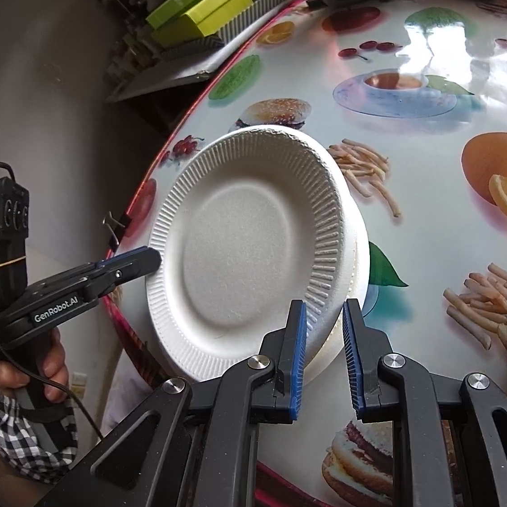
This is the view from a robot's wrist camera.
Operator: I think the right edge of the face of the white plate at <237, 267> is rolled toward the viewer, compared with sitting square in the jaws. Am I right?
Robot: yep
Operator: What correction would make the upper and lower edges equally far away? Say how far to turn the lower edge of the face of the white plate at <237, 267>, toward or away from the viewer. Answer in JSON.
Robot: {"turn": "away", "degrees": 10}
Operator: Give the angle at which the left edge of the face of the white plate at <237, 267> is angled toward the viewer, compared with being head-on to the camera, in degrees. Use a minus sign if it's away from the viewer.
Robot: -40
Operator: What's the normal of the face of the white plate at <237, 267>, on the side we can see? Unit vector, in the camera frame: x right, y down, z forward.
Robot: (-0.60, -0.18, -0.78)
